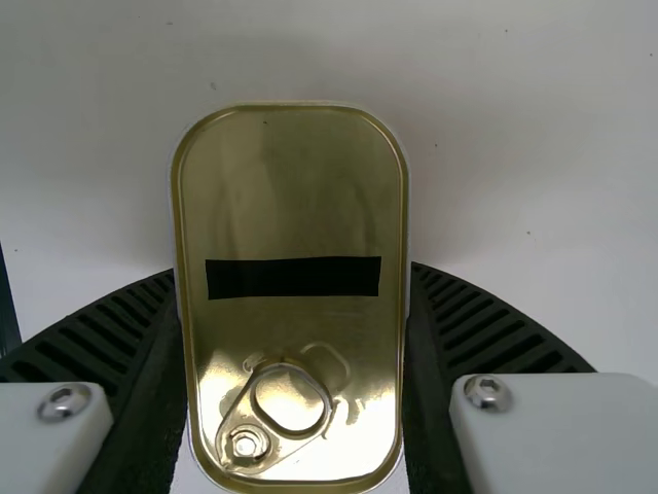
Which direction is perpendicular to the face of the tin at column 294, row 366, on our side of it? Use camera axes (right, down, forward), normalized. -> x=0.01, y=0.15, z=-0.99
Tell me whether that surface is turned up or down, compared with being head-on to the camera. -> down
